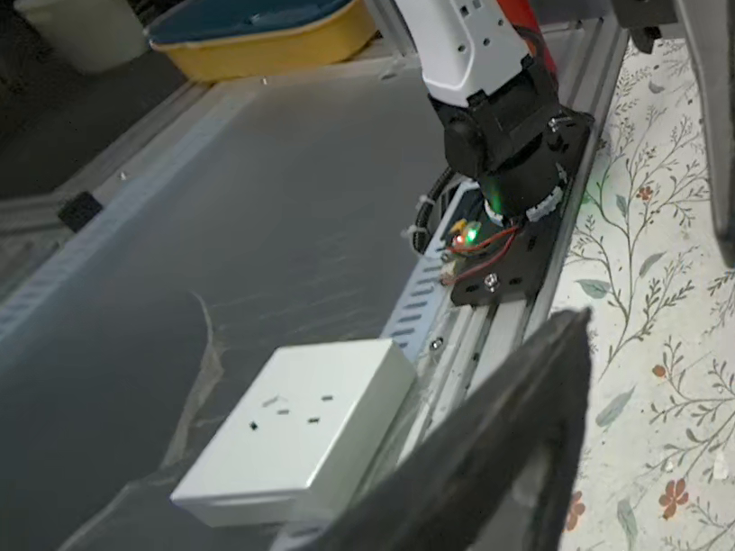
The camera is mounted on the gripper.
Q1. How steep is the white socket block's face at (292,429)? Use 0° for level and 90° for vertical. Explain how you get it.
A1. Normal (right, down, forward): (-0.47, -0.63, -0.62)
Up: (-0.46, -0.64, -0.61)
Result: 1 deg

